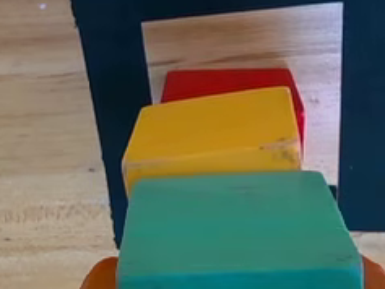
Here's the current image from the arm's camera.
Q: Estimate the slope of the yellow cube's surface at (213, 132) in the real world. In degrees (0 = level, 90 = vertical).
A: 87°
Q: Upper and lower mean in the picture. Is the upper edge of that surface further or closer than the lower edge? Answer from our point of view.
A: further
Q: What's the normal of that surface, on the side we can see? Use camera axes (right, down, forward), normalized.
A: (-0.14, -0.89, -0.43)
